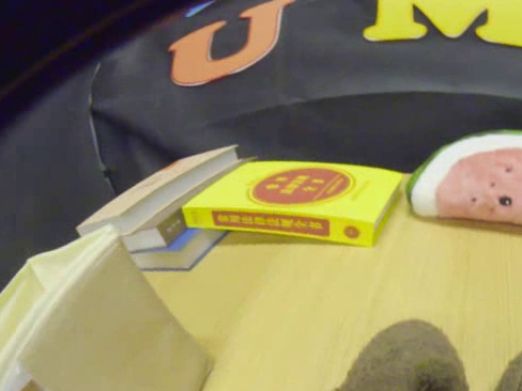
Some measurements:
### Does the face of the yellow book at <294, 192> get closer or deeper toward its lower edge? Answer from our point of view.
closer

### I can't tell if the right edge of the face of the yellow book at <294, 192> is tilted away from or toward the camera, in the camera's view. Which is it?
toward the camera

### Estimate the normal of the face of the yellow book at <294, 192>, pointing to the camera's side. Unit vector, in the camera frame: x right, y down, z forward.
x=-0.14, y=-0.89, z=-0.43

